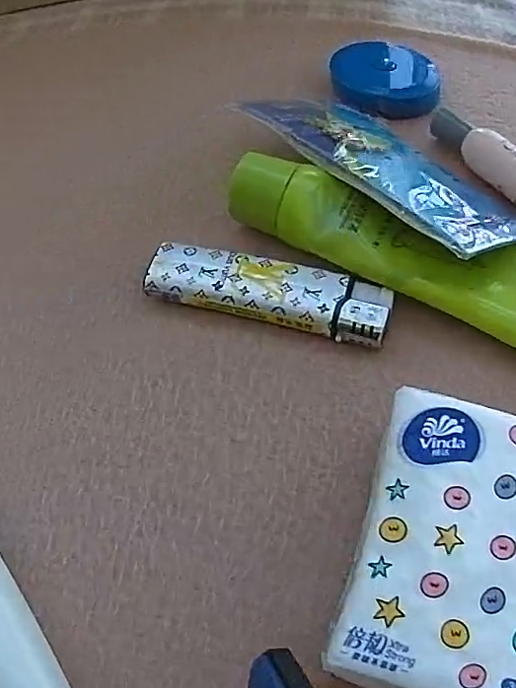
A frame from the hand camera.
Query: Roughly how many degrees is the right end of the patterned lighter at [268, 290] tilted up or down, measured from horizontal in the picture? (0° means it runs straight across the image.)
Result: Down by 13°
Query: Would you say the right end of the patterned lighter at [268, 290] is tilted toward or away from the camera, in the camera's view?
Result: Toward
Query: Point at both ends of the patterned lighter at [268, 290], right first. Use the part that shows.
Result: [388, 323] and [145, 265]
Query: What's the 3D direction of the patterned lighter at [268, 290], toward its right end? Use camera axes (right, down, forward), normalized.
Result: x=0.94, y=0.24, z=-0.24
